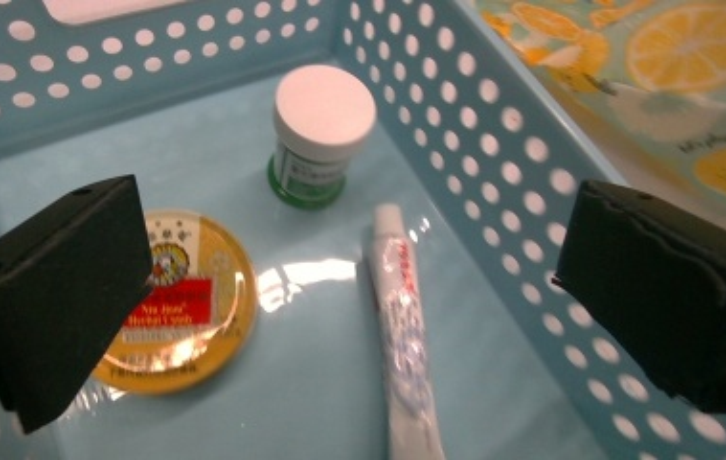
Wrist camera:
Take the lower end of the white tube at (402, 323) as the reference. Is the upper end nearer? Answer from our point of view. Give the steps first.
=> Ends: upper (388, 203); lower (418, 459)
Axis, lower to upper (right, down, forward): x=-0.08, y=-0.91, z=0.41
Result: no
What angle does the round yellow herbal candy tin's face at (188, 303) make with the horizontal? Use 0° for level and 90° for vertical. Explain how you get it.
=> Normal (right, down, forward): x=0.22, y=-0.40, z=-0.89
Up: x=0.21, y=-0.42, z=-0.88
Result: 1°
